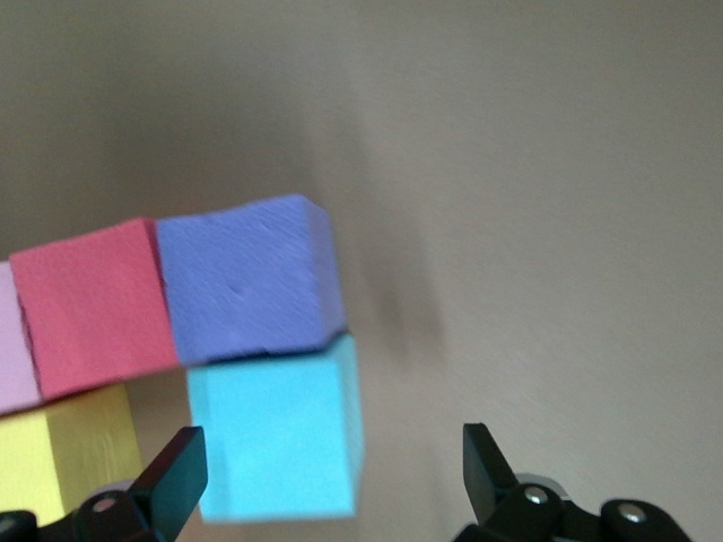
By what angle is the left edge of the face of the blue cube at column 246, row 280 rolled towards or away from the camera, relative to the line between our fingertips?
away from the camera by 4°
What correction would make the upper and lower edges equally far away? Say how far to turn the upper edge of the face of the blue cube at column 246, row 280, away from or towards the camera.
0°
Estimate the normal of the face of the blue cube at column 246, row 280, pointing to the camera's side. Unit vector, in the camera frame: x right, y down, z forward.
[-0.06, -0.02, -1.00]
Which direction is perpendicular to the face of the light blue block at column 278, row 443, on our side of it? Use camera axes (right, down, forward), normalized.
[-0.06, -0.03, -1.00]
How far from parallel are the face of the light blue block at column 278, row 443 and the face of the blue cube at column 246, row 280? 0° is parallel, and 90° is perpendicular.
1°
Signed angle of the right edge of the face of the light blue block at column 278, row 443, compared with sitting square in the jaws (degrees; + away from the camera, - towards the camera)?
-3
